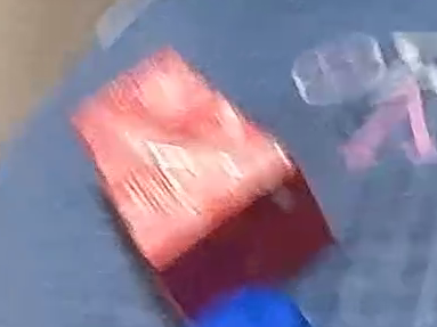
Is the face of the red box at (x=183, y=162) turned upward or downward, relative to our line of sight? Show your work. Normal (right, down, forward): [-0.43, -0.75, -0.51]
Result: up
